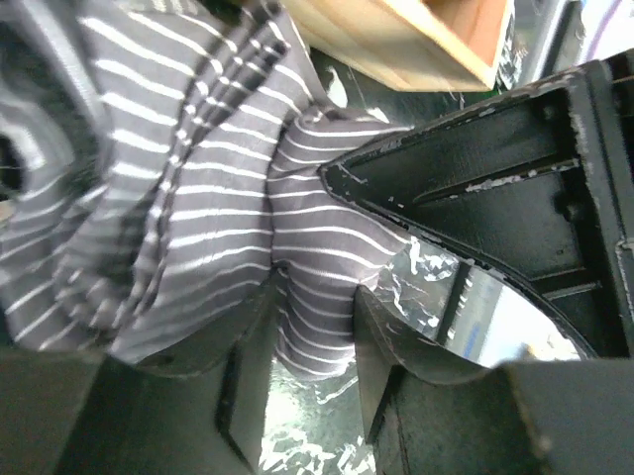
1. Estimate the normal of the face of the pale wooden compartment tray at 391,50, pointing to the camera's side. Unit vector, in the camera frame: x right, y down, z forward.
[-0.17, 0.97, 0.17]
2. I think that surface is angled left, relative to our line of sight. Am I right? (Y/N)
Y
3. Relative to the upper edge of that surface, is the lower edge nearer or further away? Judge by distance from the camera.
further away
